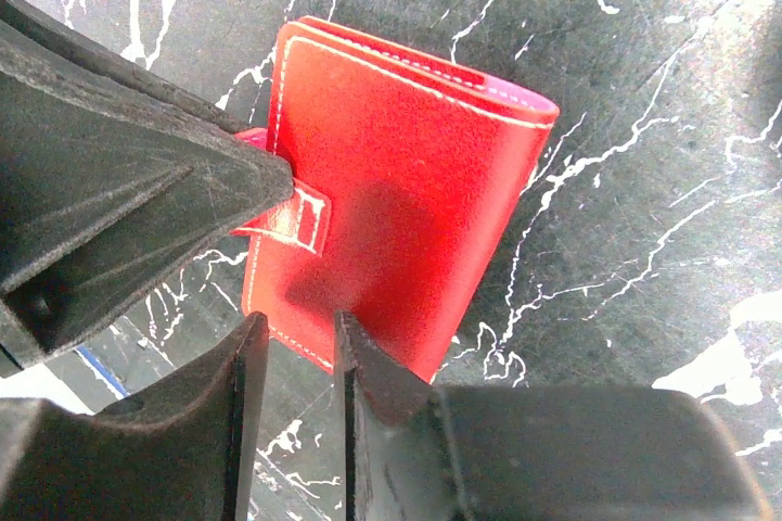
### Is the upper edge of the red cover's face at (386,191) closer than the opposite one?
Yes

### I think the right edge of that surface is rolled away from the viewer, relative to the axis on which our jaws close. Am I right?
No

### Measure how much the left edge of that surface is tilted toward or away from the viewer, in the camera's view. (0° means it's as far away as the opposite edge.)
28 degrees away

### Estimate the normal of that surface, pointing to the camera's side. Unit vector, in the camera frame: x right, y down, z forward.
(-0.45, 0.36, -0.82)

